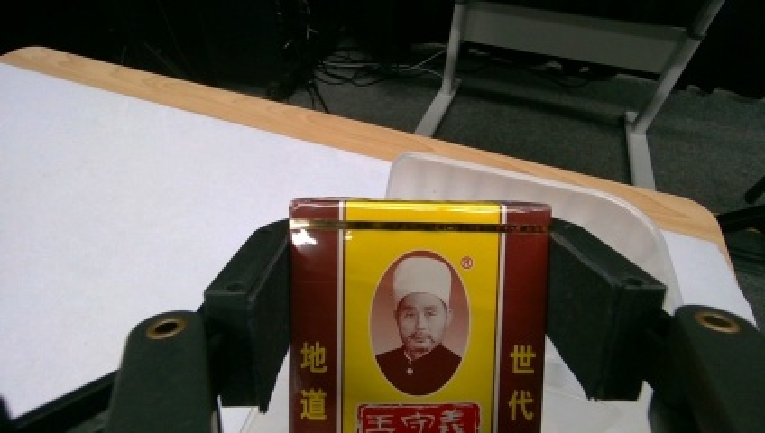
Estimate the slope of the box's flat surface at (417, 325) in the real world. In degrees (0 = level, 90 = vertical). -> 44 degrees
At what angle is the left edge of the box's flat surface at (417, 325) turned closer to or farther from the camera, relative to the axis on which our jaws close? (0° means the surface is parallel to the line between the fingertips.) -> 1 degree closer to the camera
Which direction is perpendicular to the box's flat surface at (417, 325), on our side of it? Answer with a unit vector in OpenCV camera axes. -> x=0.03, y=0.03, z=-1.00
